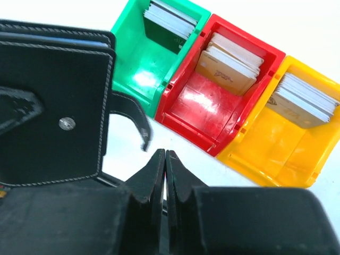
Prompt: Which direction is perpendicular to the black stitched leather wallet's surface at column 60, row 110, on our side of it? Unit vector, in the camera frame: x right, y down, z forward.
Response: (0.40, 0.59, -0.70)

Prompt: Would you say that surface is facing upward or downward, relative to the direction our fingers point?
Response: upward

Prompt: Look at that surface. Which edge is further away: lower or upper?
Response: the lower edge

